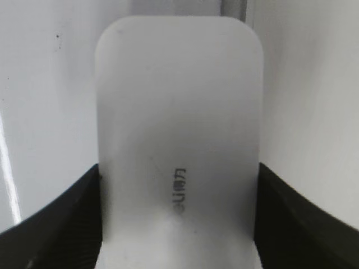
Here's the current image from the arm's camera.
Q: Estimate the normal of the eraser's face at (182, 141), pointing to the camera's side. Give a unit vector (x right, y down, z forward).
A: [0.00, 0.14, -0.99]
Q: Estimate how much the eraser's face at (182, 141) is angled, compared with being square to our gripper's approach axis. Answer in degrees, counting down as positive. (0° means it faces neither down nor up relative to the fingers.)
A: -19
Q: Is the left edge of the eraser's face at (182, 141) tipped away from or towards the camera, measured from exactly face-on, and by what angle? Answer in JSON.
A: {"direction": "none", "degrees": 0}
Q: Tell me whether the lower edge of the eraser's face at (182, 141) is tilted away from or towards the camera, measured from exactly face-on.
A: Away.
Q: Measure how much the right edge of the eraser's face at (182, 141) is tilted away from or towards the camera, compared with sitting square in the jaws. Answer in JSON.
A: {"direction": "towards", "degrees": 2}
